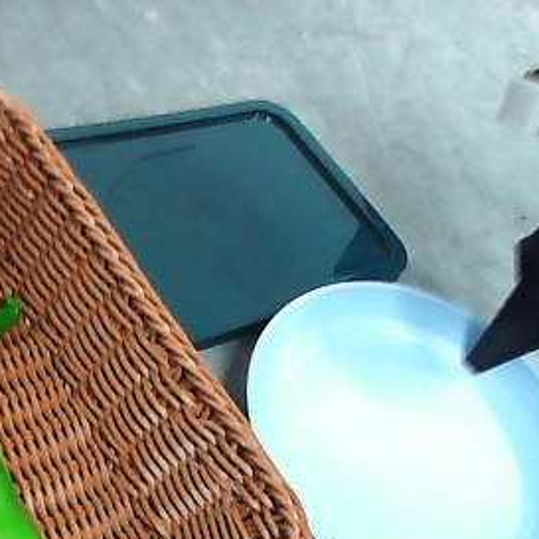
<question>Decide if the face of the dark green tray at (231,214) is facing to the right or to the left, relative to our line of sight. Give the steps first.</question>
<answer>Normal (right, down, forward): (0.42, -0.67, -0.61)
Result: right</answer>
